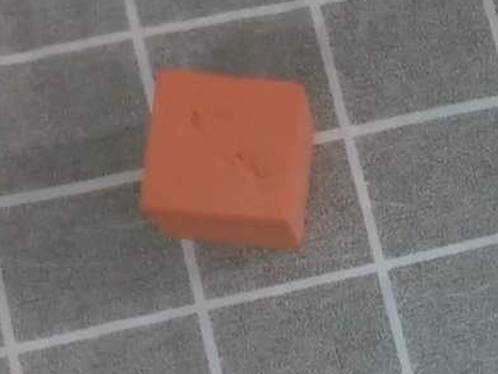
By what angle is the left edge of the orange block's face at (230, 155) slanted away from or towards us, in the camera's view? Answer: 4° away from us.
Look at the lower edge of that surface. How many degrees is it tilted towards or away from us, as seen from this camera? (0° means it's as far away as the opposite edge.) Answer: 16° towards us.
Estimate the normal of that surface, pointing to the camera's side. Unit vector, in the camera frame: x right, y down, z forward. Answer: [-0.05, -0.26, -0.97]
